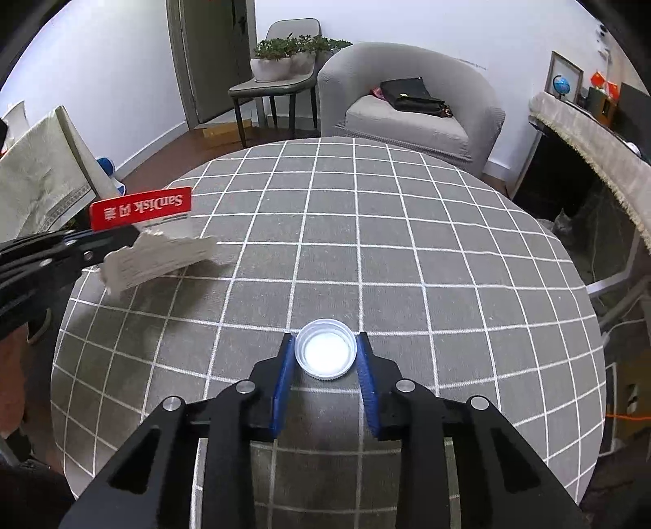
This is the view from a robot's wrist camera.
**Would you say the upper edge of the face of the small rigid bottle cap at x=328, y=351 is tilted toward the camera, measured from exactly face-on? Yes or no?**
No.

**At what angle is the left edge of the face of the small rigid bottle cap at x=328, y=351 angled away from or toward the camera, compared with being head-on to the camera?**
3 deg away.

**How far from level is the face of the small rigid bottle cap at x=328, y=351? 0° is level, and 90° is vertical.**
5 deg.

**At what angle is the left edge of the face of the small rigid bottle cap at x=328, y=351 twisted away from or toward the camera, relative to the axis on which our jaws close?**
4 deg away.

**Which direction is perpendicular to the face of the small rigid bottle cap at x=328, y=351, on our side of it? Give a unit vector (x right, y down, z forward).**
(-0.06, -0.57, -0.82)

